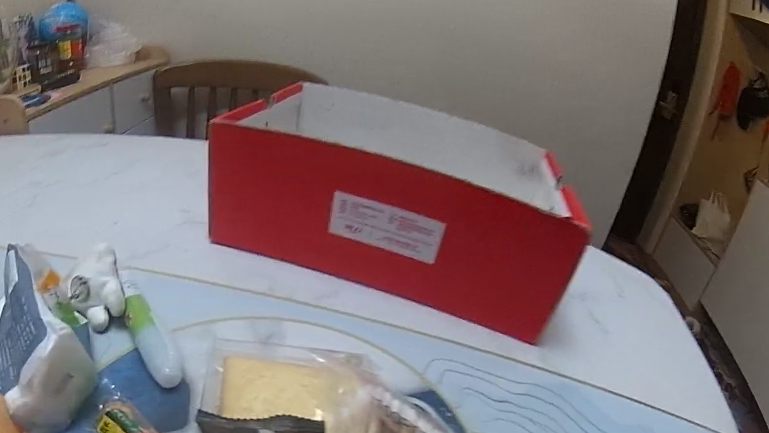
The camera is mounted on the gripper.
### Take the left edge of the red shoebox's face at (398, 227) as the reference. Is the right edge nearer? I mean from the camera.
Yes

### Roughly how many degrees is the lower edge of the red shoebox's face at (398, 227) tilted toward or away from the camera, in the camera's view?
27° away

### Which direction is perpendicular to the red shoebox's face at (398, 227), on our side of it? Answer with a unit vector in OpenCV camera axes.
(-0.20, 0.43, -0.88)

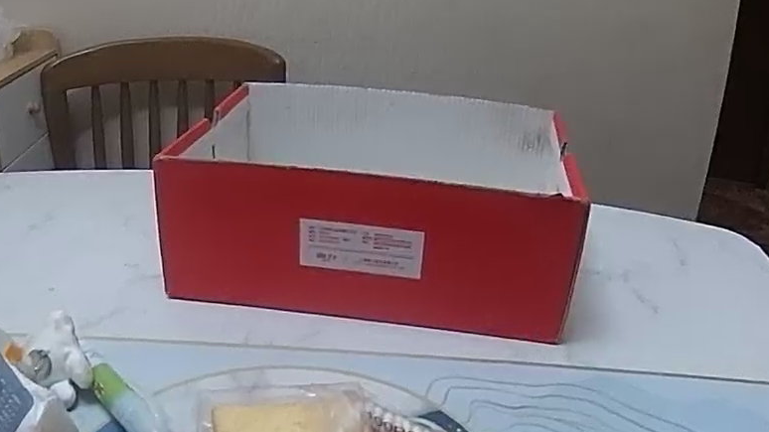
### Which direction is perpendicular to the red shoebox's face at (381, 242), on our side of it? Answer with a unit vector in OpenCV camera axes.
(-0.14, 0.44, -0.89)

